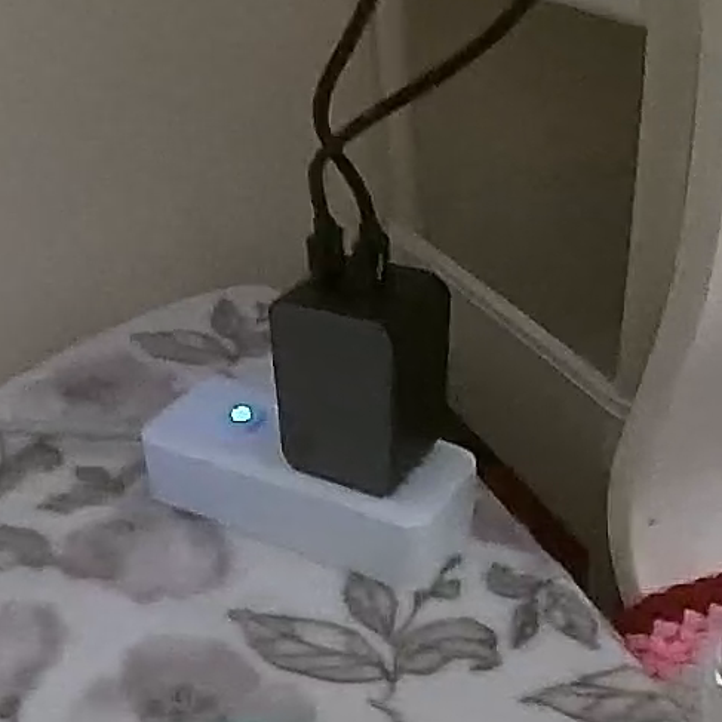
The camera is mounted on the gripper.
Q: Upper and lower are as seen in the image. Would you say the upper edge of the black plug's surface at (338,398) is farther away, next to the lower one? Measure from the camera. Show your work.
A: Normal (right, down, forward): (-0.44, 0.48, -0.76)
Result: no
